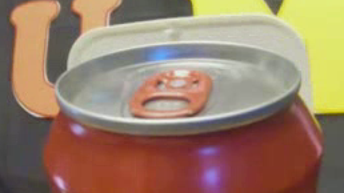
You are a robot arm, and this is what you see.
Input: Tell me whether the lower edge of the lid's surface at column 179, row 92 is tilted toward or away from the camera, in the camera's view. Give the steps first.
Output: Normal (right, down, forward): [-0.07, -0.90, -0.43]
Result: Toward.
